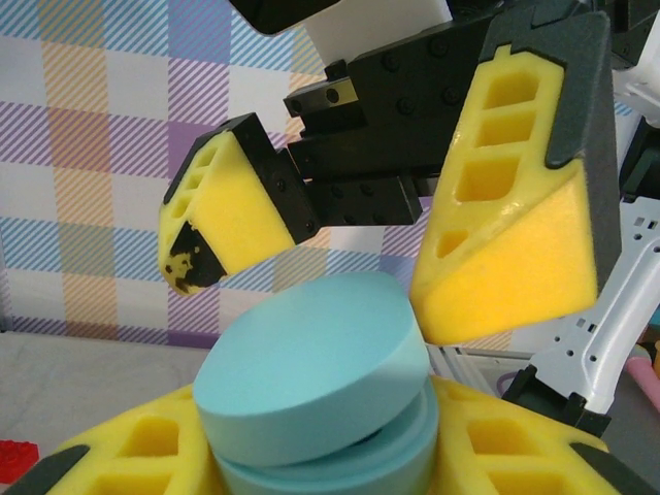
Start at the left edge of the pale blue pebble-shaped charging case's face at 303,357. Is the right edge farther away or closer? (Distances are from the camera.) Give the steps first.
Normal (right, down, forward): [-0.28, -0.94, -0.18]
Result: Closer
